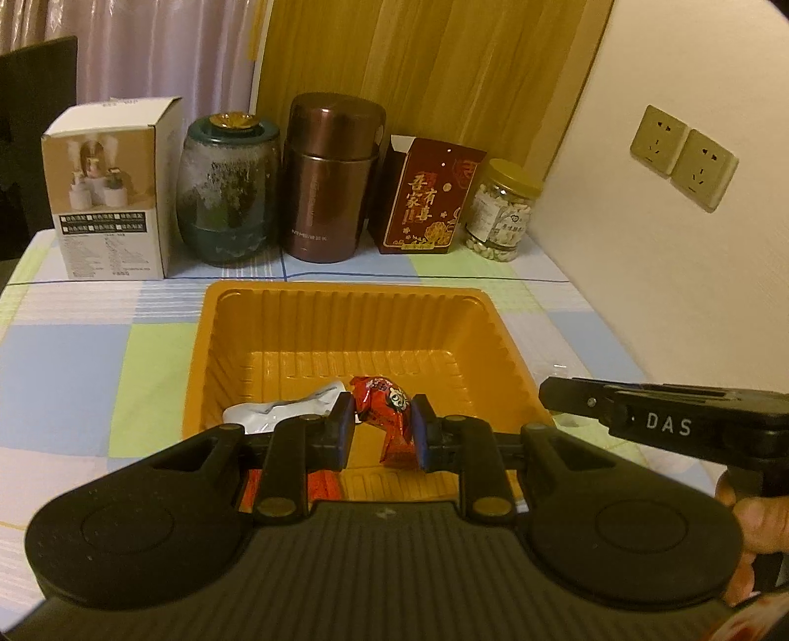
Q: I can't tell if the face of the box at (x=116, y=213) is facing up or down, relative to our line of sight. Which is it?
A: down
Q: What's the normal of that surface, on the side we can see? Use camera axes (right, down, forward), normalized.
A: (0.30, 0.71, -0.64)
